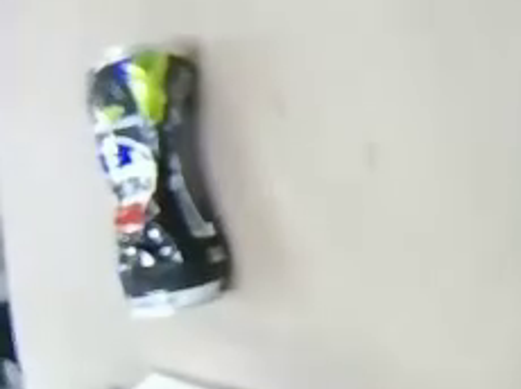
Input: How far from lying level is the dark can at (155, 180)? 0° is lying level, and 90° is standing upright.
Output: 3°.
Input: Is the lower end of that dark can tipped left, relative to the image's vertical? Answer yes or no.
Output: No.
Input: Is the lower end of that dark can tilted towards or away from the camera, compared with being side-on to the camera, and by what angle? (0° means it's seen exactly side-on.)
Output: 4° towards.
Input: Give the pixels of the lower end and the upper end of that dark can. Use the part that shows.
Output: (187, 308) and (132, 51)
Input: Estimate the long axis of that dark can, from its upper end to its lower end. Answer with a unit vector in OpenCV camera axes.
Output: [0.24, 0.97, -0.02]
